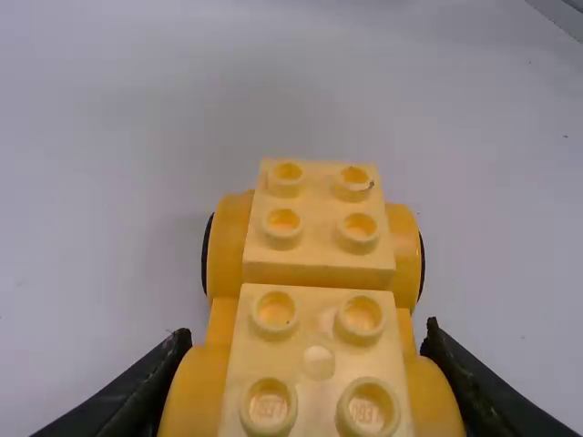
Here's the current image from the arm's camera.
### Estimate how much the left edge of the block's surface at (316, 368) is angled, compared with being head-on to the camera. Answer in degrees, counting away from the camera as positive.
-4

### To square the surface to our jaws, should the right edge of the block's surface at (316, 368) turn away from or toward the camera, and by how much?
turn it 2° toward the camera

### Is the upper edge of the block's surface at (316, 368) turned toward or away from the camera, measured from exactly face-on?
away from the camera

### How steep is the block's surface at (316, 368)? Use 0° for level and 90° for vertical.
3°

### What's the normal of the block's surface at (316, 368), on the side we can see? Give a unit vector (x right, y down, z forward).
(0.02, -0.66, -0.75)

